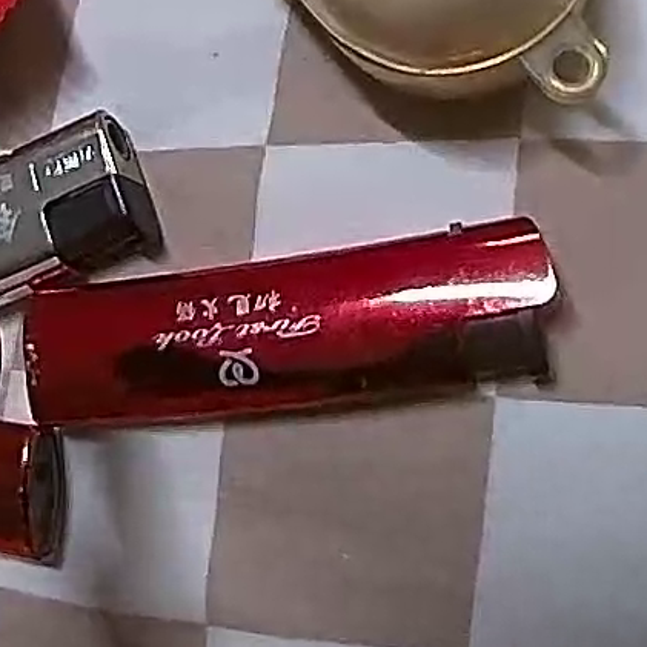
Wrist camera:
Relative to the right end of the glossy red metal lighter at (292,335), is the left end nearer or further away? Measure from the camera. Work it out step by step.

Ends: left (25,367); right (558,286)
Axis, right to left (right, down, forward): x=-0.95, y=0.16, z=0.25
Result: further away

